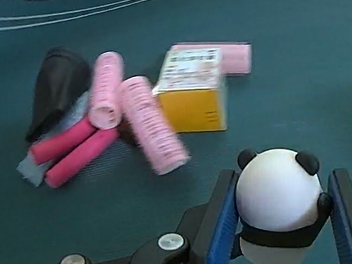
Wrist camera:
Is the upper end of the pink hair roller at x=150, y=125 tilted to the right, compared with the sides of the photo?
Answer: No
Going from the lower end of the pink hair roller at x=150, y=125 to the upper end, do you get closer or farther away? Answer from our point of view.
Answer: Farther away
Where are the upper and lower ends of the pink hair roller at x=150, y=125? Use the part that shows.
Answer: x=128, y=78 and x=173, y=170
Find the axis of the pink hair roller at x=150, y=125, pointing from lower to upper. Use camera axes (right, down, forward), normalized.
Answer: [-0.45, -0.85, 0.28]
